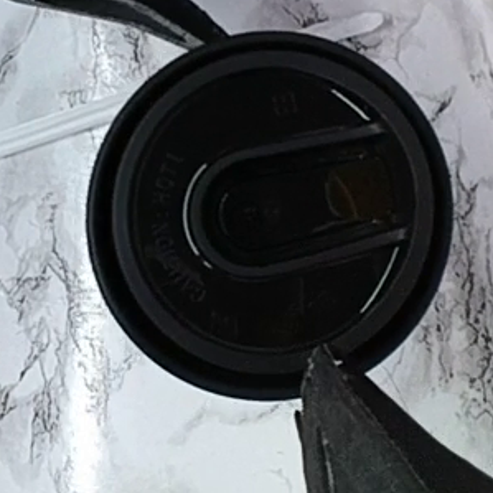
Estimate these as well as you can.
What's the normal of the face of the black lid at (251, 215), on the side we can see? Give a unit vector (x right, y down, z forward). [0.10, -0.05, -0.99]
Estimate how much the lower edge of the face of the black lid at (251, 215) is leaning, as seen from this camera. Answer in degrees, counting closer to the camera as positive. 6
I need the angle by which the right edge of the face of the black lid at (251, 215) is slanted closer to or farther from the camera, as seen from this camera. 6° farther.
